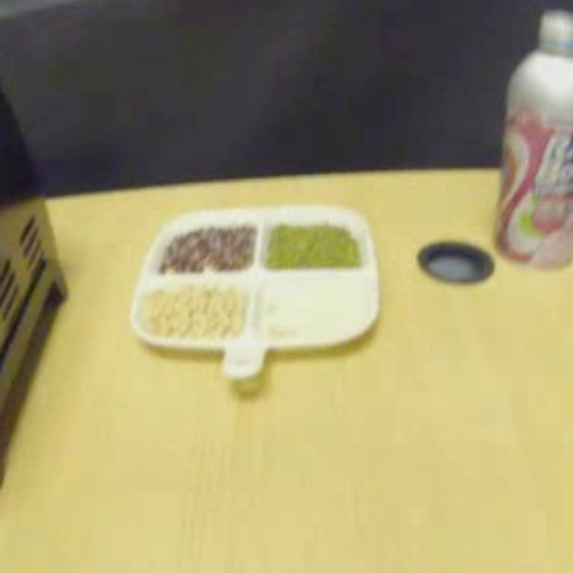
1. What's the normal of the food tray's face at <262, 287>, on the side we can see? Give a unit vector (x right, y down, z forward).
x=-0.10, y=-0.80, z=-0.59
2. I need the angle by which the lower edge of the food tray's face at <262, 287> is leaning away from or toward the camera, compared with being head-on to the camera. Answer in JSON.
{"direction": "toward", "degrees": 53}
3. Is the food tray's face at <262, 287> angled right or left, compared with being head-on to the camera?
Left.
